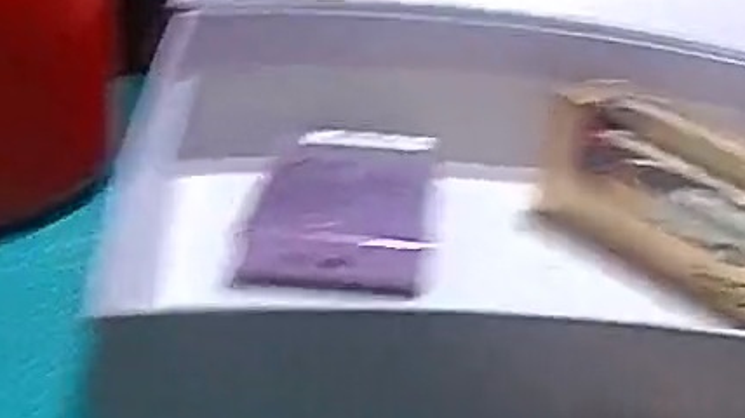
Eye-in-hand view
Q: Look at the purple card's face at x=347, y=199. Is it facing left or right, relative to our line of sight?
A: right
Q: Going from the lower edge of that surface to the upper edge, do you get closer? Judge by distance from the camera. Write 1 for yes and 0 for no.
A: 0
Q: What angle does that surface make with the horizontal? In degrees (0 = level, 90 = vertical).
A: 2 deg
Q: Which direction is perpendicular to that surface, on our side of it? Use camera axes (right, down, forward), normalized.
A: (0.09, -0.91, -0.40)
